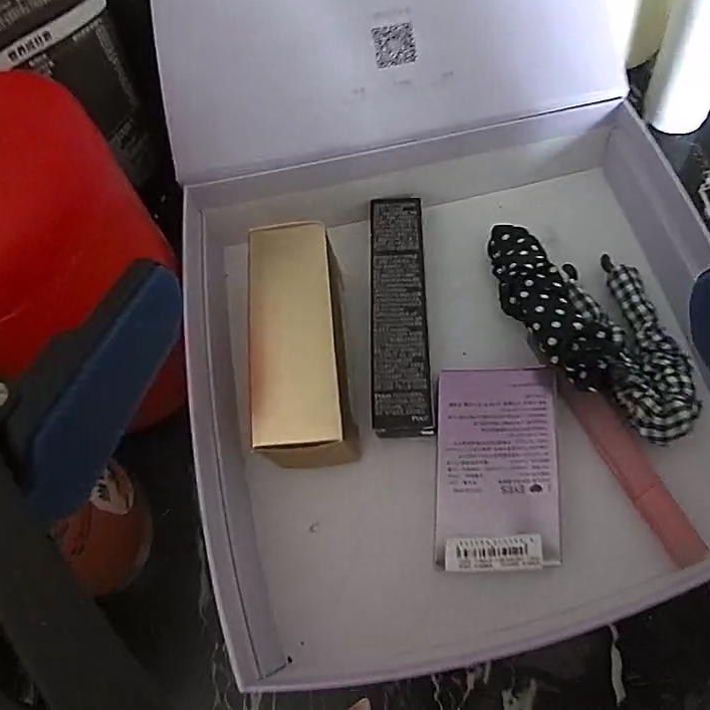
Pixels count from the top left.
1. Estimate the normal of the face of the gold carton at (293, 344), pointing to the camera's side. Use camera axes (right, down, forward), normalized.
x=-0.12, y=-0.33, z=-0.94
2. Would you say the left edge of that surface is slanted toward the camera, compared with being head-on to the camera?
No.
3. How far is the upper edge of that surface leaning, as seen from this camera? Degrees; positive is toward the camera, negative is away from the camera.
-21
